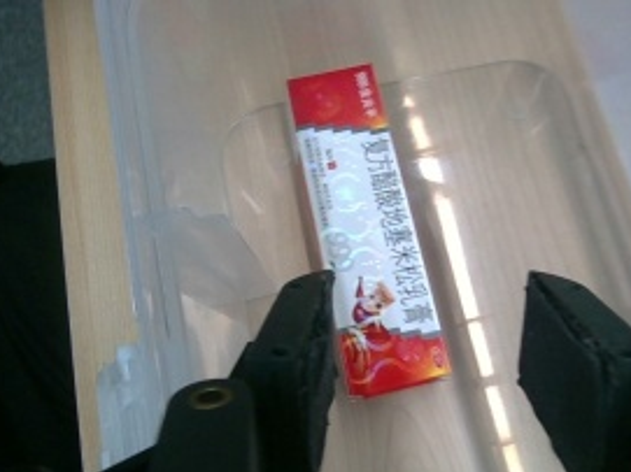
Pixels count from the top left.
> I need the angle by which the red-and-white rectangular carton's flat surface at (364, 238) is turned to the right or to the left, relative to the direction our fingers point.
left by 2°
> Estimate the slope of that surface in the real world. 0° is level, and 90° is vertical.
4°
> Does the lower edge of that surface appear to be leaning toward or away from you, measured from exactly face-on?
toward
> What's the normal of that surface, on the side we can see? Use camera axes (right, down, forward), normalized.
[-0.16, -0.32, -0.94]
